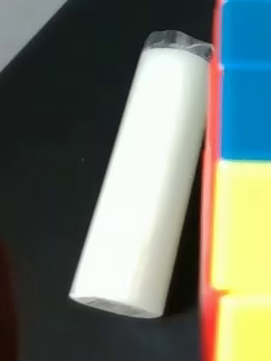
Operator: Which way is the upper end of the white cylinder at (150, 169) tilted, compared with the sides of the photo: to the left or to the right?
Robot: To the right
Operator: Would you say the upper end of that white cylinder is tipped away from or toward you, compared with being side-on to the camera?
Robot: Away from me
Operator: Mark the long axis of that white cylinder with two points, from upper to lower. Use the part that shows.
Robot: (180, 33) and (117, 313)
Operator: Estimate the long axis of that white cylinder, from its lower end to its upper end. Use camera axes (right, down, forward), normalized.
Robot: [0.21, -0.95, 0.23]
